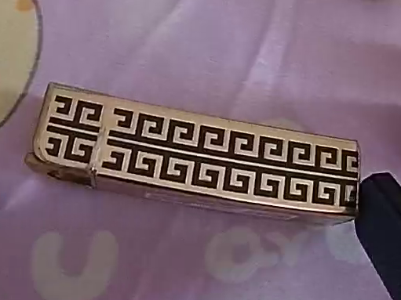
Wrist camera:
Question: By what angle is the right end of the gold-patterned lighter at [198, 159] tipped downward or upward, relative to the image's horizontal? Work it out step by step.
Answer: Ends: right [361, 185]; left [35, 124]
Result: 11° down

